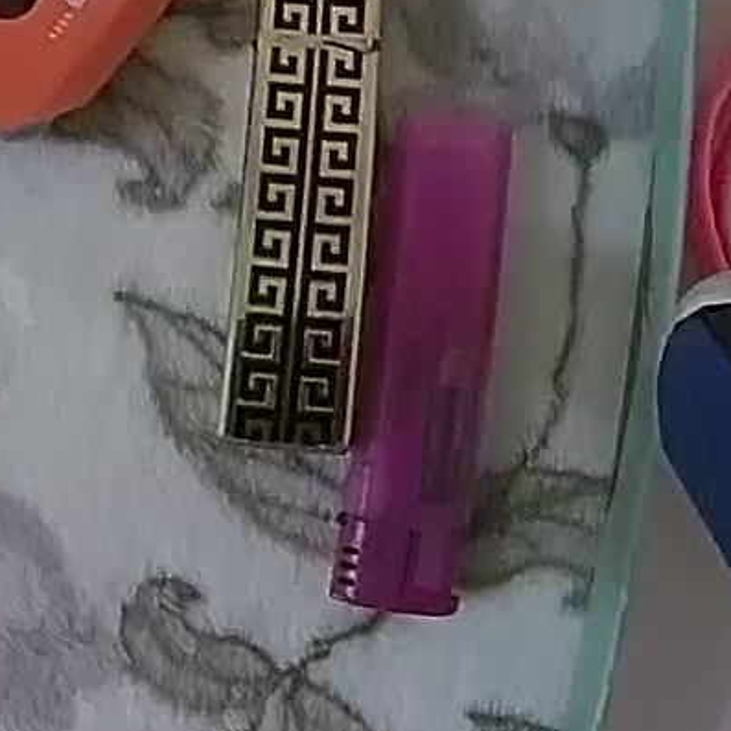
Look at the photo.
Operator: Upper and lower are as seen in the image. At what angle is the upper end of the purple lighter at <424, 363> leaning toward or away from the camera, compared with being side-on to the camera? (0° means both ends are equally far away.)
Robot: 3° away
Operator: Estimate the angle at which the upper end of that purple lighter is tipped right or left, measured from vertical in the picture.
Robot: 7° right
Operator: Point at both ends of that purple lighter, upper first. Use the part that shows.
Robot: <448, 112> and <391, 612>
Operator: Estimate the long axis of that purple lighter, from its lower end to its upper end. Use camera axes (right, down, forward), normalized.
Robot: (0.11, -0.99, 0.04)
